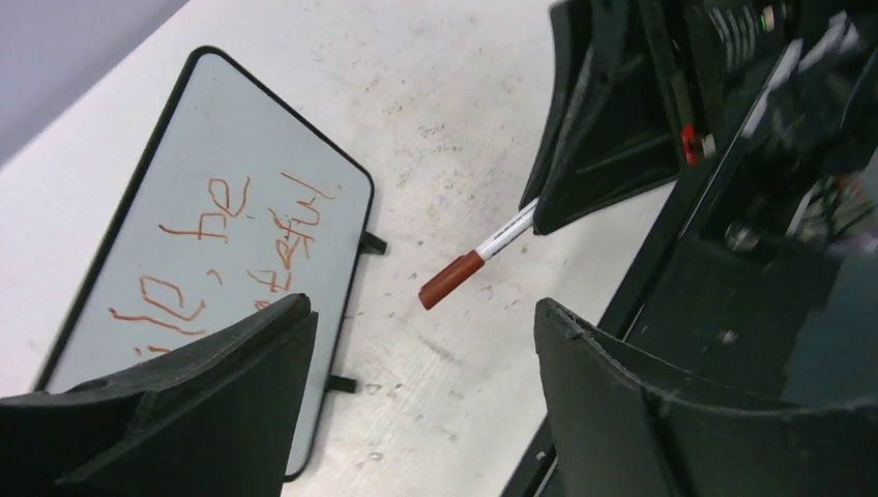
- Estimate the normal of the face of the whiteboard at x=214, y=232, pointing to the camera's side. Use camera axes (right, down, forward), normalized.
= x=0.84, y=-0.05, z=-0.53
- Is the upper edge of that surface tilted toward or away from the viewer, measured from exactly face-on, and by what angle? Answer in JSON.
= {"direction": "away", "degrees": 5}
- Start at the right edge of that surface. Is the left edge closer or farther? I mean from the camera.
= closer
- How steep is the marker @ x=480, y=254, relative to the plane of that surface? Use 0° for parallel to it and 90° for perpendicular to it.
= 45 degrees
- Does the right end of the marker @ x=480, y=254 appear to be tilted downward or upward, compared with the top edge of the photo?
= up
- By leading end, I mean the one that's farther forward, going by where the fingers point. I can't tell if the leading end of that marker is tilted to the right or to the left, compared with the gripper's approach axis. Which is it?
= right
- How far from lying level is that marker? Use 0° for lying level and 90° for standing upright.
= 10 degrees
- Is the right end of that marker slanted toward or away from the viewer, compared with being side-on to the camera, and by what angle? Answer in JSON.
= {"direction": "away", "degrees": 4}
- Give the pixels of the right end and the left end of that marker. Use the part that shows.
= x=543, y=206 and x=419, y=301
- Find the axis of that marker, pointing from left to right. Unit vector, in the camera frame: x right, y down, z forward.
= x=0.79, y=-0.61, z=0.00
